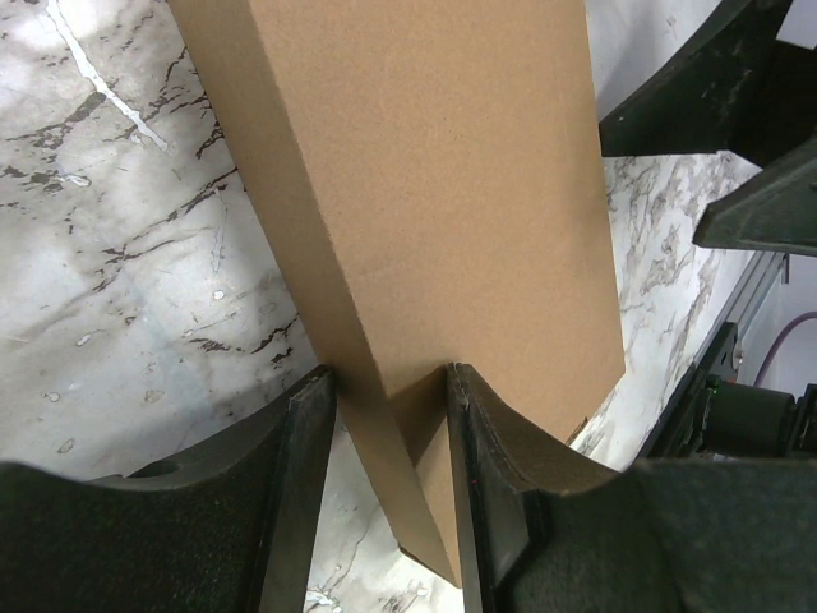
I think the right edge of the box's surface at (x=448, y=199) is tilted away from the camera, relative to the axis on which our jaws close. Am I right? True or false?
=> True.
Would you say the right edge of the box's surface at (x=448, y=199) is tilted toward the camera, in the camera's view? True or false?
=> False.
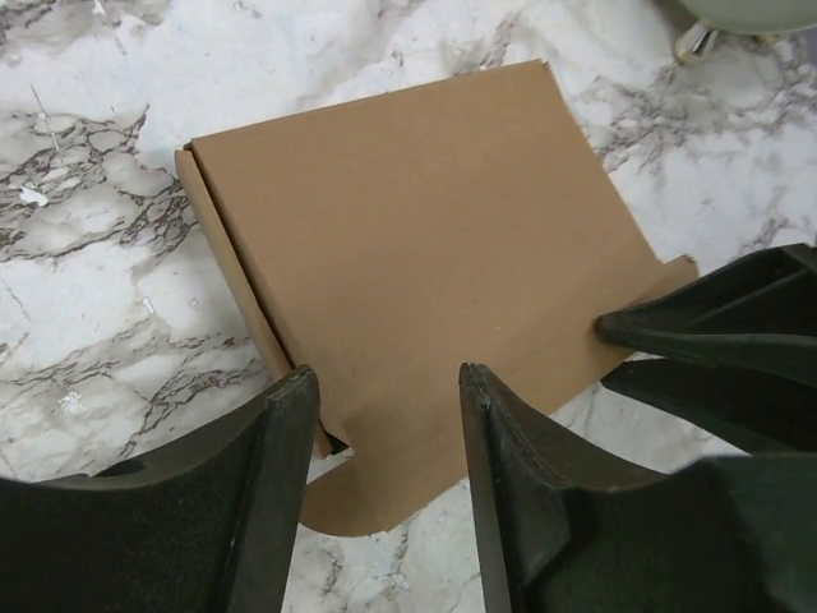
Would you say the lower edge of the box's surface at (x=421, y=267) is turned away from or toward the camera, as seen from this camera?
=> Toward.
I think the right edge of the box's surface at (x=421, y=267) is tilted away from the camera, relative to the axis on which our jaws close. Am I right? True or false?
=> True.
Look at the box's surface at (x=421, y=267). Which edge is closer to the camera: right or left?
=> Left.
